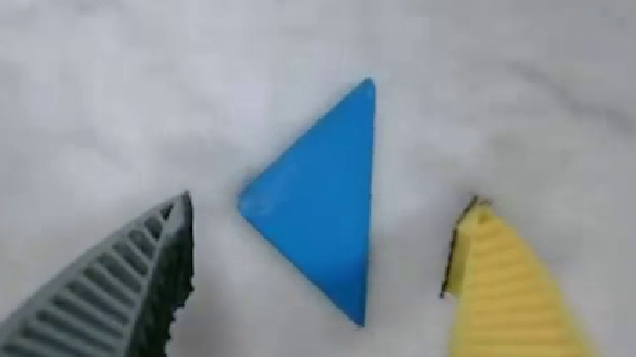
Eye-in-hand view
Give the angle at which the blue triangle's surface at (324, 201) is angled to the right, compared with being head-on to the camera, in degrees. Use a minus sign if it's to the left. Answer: 6
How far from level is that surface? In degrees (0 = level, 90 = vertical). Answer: 2°
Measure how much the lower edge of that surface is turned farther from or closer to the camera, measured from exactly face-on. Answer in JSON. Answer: {"direction": "farther", "degrees": 27}
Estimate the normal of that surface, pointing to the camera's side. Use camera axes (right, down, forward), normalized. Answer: (0.08, 0.42, -0.91)
